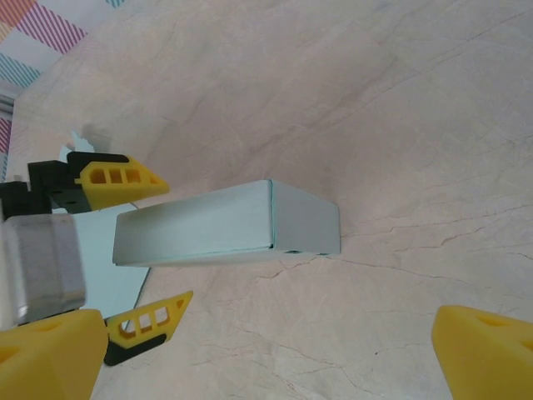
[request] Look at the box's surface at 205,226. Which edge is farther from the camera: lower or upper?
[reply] upper
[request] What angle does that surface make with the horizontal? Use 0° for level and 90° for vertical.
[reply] 1°
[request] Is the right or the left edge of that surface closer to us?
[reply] right
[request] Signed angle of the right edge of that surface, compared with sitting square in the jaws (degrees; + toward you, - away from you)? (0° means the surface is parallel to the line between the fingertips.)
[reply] 31
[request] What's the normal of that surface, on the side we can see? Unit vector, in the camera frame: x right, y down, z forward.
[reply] (-0.52, -0.18, -0.83)
